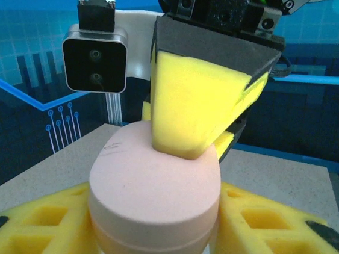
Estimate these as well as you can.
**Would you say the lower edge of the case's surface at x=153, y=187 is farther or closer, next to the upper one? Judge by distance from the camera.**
closer

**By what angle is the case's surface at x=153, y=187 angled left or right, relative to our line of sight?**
right by 5 degrees

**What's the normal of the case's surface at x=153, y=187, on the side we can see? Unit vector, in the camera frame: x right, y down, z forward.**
[0.10, -0.85, -0.51]

